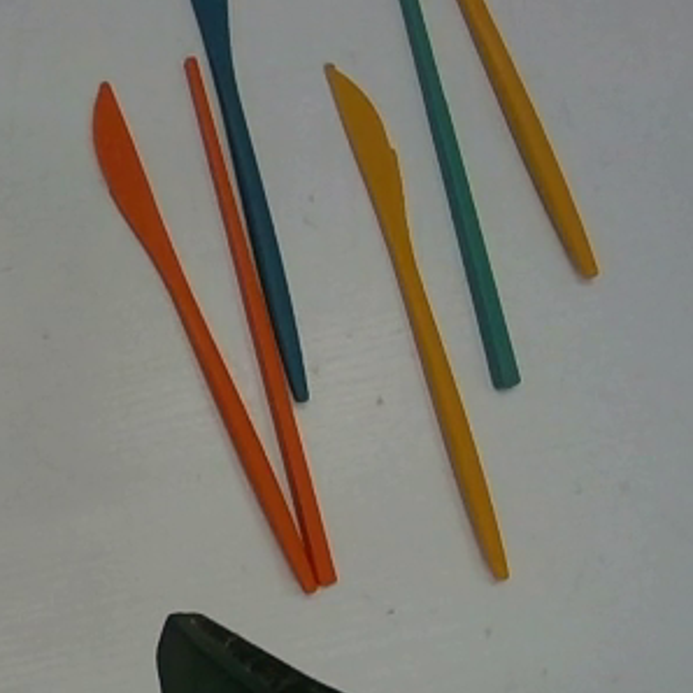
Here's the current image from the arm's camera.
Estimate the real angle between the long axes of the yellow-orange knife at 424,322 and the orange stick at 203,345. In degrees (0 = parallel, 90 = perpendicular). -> 8°
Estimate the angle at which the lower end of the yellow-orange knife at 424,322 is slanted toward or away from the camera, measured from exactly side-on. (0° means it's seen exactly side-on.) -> 5° toward the camera
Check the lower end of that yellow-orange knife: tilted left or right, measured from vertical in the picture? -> right
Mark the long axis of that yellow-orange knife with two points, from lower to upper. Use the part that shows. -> 499,579 and 345,58
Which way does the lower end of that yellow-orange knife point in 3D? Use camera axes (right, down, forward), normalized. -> (0.29, 0.95, -0.08)
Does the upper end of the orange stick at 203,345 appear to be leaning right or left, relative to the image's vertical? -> left
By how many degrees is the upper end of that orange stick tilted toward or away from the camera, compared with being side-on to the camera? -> 4° away from the camera
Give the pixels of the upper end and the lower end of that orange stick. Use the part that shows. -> 87,93 and 313,591
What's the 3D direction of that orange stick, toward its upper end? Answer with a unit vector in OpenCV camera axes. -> (-0.41, -0.91, 0.01)
